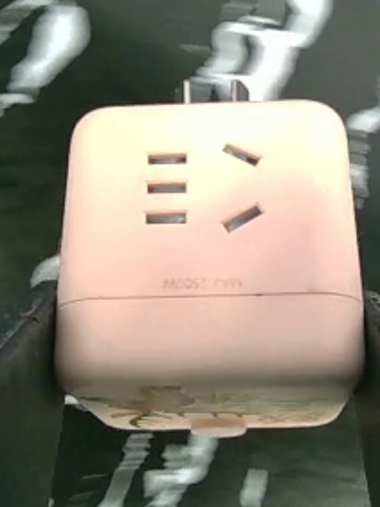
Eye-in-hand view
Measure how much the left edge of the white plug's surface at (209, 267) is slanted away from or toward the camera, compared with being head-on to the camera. 3 deg away
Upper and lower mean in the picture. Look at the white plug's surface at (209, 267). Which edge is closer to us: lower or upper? lower
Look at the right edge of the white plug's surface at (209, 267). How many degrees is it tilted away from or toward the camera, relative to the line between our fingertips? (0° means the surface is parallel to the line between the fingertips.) 2 deg toward
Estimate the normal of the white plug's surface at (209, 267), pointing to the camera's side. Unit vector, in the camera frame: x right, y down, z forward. (-0.07, -0.31, -0.95)
